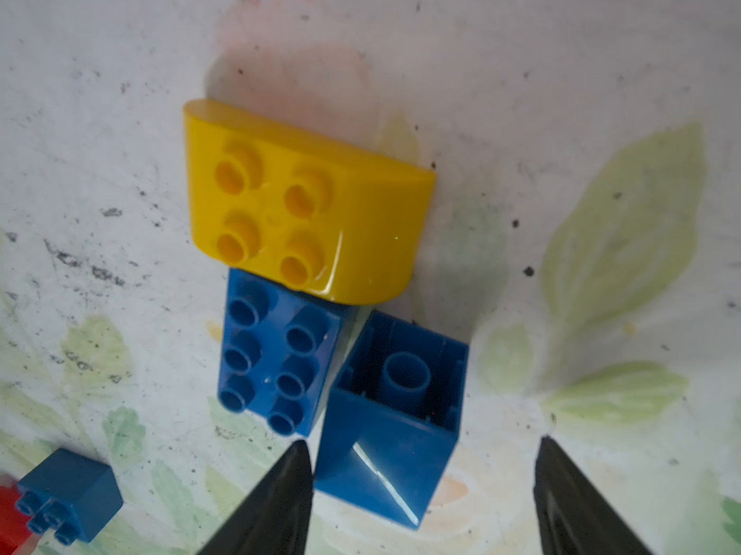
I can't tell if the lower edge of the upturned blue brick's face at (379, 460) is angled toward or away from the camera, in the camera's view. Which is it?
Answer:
away from the camera
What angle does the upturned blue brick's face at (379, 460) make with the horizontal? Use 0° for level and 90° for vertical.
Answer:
10 deg
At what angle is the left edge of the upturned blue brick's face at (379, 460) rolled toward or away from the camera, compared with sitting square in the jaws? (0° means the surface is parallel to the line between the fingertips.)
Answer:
7 deg away from the camera
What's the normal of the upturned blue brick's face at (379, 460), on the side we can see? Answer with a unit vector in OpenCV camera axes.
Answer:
[-0.27, 0.34, -0.90]
